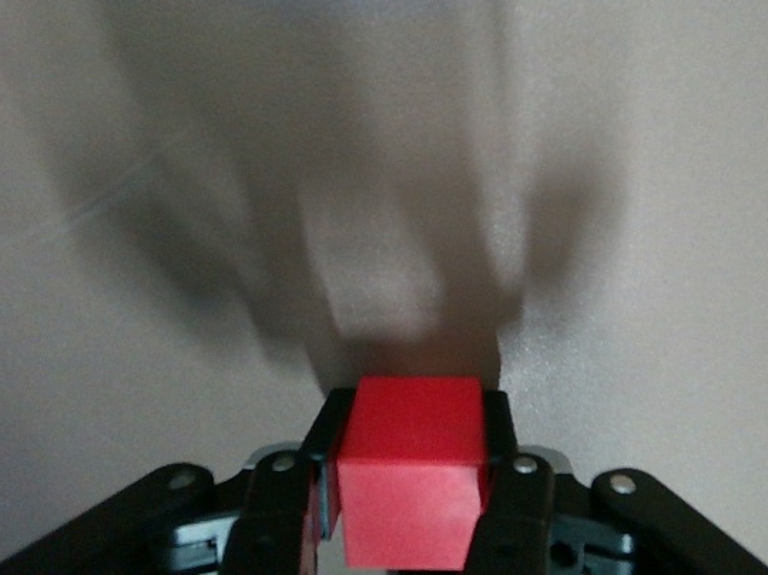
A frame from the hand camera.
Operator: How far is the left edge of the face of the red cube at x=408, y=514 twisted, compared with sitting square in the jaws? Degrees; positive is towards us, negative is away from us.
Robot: 2
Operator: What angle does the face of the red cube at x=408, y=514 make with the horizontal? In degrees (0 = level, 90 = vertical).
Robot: 8 degrees
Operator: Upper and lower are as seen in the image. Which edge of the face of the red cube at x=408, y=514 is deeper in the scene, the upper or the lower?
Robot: the lower edge
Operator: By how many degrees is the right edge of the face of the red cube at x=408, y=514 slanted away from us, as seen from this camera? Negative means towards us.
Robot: -2
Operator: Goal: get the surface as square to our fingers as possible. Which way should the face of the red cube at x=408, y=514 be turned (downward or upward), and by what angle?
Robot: turn it upward by 11 degrees
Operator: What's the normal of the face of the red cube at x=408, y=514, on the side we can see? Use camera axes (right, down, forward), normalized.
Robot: [-0.08, 0.36, -0.93]
